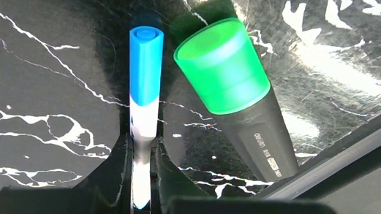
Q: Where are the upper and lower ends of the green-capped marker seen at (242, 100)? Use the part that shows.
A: (207, 26) and (280, 179)
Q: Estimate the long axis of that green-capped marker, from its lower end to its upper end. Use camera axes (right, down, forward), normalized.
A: x=-0.40, y=-0.59, z=-0.70
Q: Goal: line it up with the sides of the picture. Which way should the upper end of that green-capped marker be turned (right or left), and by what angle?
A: Turn it 26° right
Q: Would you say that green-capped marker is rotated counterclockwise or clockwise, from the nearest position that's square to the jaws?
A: Counterclockwise
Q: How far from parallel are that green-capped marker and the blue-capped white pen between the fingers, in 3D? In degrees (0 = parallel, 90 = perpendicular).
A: 32°
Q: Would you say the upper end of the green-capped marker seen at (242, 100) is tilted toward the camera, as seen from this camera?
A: Yep
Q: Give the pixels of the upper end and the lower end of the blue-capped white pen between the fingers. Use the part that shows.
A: (146, 26) and (140, 208)
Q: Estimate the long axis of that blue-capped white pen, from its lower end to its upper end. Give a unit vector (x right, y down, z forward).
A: x=0.13, y=-0.73, z=-0.67
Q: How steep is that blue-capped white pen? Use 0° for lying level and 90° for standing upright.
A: 1°
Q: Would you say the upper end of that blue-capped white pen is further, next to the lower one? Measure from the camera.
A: Nope
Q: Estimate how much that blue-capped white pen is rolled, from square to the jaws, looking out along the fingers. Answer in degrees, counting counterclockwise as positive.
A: -1
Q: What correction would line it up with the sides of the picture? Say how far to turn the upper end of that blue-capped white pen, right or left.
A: Turn it 2° left
